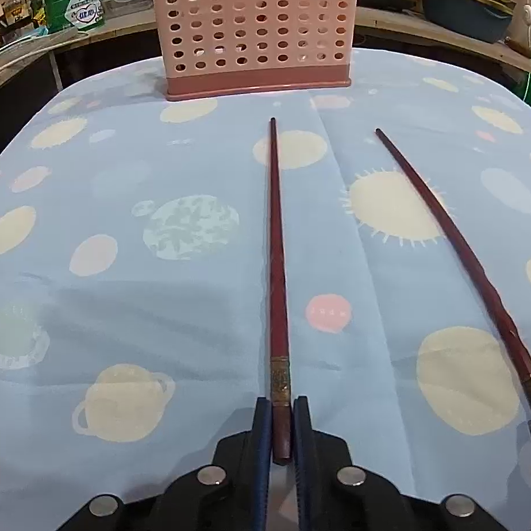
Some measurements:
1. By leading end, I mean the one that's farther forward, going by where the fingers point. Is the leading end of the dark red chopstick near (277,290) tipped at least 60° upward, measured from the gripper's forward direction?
No
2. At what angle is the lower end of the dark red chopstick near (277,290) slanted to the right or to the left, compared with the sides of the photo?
2° to the right
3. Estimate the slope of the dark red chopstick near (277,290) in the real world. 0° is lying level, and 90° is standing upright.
0°
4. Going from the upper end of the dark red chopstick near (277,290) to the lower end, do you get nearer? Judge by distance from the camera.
Yes
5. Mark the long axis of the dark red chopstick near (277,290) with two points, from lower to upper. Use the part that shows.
(282,464) and (272,118)
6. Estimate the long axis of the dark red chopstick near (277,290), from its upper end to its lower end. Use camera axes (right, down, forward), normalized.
(0.00, 0.76, -0.65)
